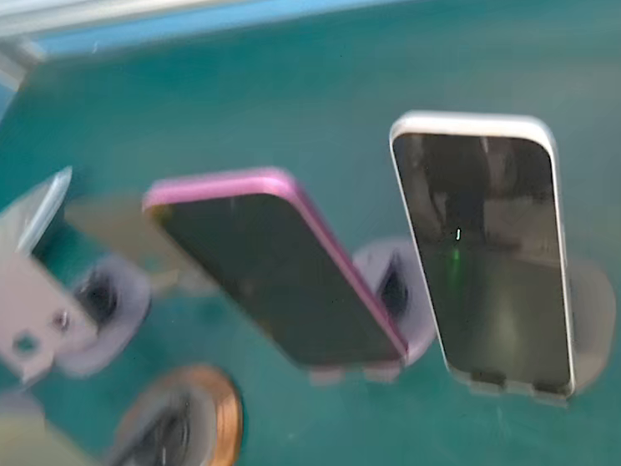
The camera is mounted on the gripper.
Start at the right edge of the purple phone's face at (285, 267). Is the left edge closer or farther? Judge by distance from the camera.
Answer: farther
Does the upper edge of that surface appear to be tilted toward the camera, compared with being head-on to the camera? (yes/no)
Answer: yes
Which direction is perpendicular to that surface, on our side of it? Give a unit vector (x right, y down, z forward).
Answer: [-0.29, 0.77, -0.57]
